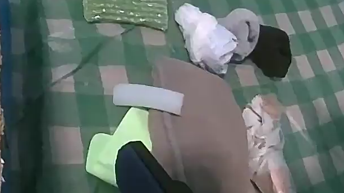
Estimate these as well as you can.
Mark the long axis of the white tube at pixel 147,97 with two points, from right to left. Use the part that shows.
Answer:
182,103 and 112,92
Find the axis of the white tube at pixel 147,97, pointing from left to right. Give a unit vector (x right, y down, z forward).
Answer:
(0.98, 0.15, -0.11)
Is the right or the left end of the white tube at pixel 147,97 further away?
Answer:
The left end.
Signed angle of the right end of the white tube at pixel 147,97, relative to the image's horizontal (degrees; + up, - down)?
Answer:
-9
